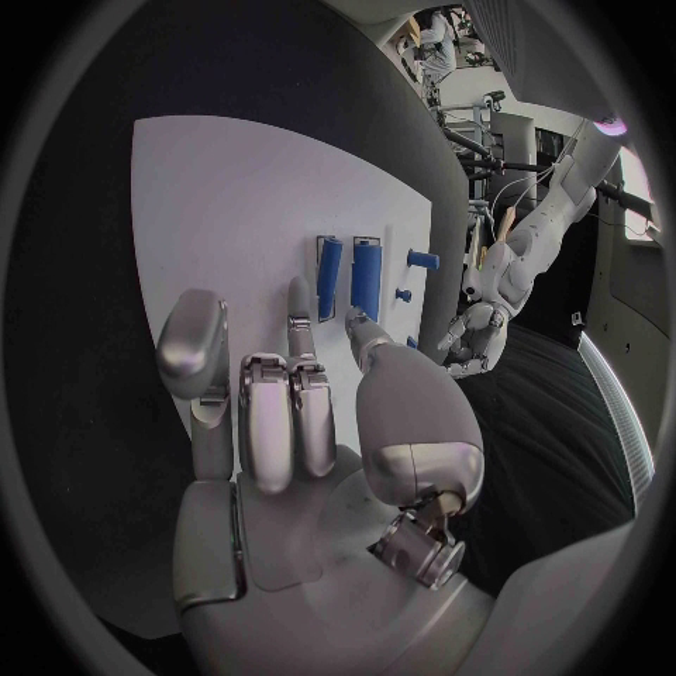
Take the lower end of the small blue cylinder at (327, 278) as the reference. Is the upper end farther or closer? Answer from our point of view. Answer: closer
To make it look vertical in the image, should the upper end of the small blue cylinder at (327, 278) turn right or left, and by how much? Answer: turn it left by 8°
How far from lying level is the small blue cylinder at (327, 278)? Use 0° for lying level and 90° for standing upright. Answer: 15°
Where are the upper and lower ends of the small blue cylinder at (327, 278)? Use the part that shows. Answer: (333, 237) and (322, 319)
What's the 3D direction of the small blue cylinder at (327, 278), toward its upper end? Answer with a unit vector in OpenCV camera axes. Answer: [0.18, -0.81, -0.55]
